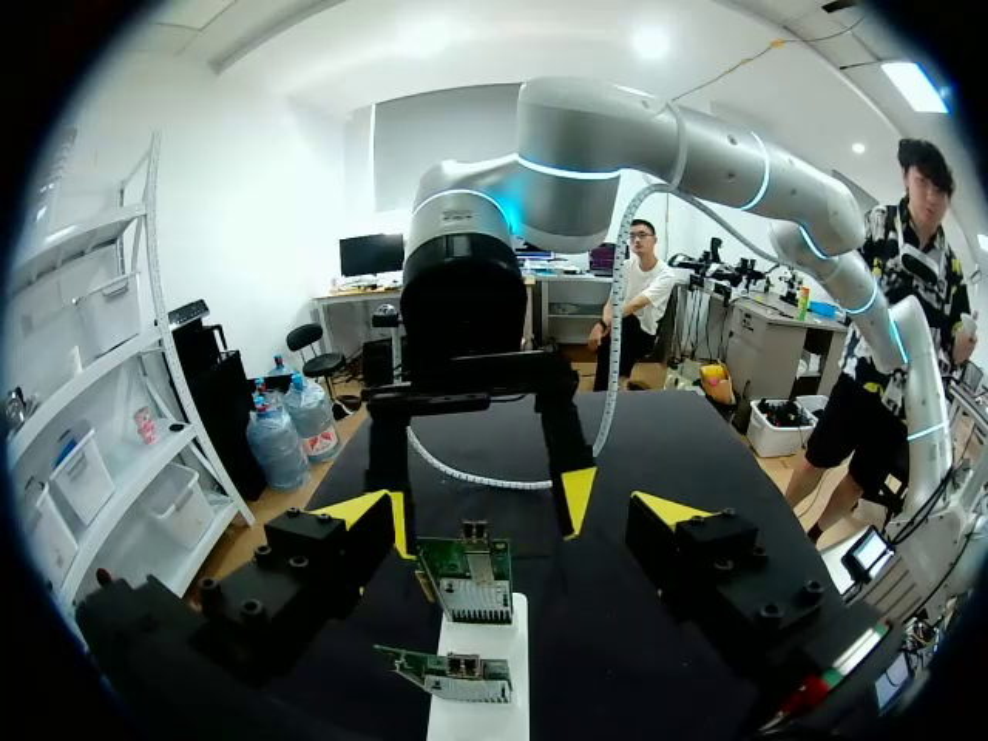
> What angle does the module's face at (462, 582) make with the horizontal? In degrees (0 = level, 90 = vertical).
85 deg
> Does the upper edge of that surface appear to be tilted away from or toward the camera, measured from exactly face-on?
toward the camera
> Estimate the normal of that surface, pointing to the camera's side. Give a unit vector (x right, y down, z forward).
x=-0.03, y=0.32, z=-0.95
